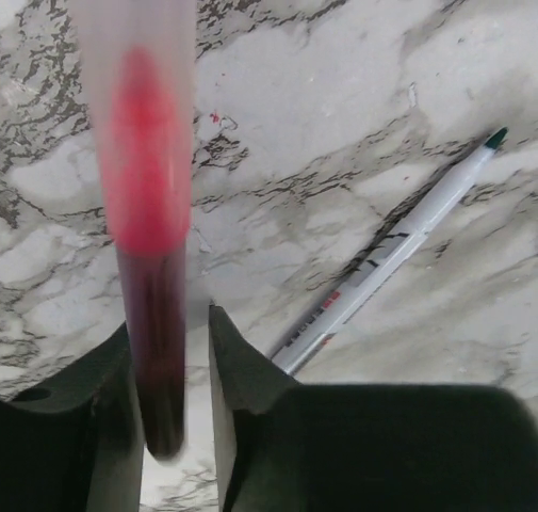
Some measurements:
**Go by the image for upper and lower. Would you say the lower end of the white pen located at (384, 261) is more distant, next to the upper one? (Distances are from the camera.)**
yes

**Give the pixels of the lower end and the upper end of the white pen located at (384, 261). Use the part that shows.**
(281, 370) and (506, 129)

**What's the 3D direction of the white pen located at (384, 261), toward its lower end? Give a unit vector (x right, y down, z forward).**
(-0.59, 0.75, 0.30)

